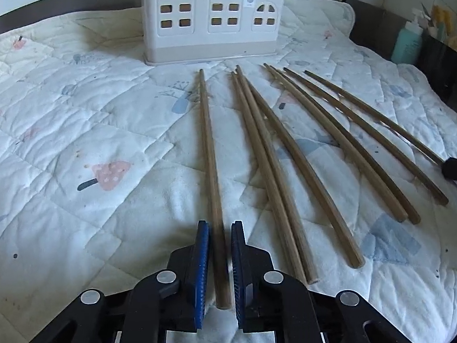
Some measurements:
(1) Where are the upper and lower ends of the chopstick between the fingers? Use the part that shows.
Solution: (201, 69) and (226, 309)
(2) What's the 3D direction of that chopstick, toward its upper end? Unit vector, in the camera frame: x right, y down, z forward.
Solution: [-0.12, -0.71, 0.69]
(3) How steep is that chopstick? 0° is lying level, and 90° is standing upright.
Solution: 1 deg
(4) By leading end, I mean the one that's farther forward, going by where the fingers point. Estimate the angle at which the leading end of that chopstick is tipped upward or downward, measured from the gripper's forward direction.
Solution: up by 29 deg
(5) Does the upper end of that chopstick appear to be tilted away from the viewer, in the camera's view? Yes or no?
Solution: yes
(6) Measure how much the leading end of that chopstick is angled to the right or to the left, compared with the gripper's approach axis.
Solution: left by 6 deg
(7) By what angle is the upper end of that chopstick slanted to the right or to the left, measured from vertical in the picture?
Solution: left by 6 deg
